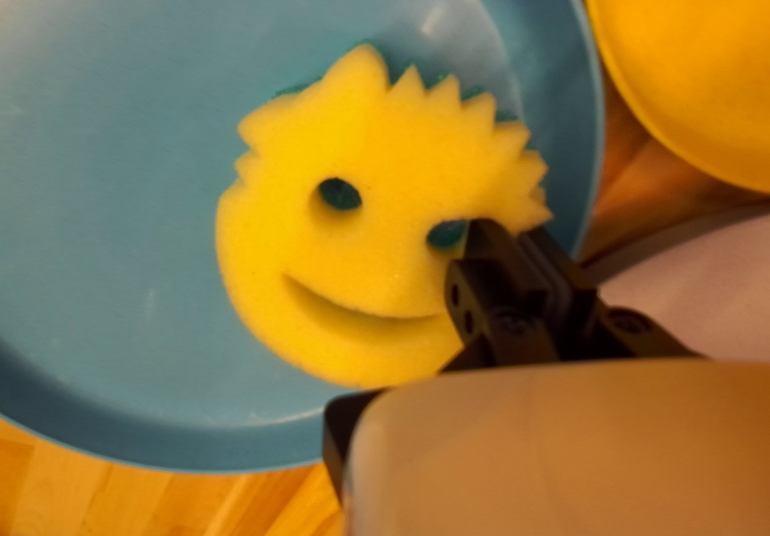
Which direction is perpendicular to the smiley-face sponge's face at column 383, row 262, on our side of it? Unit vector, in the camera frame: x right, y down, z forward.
(0.03, 0.38, -0.92)
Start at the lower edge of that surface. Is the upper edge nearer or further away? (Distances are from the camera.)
nearer
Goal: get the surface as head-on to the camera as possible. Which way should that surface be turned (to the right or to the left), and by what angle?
turn it 2 deg left
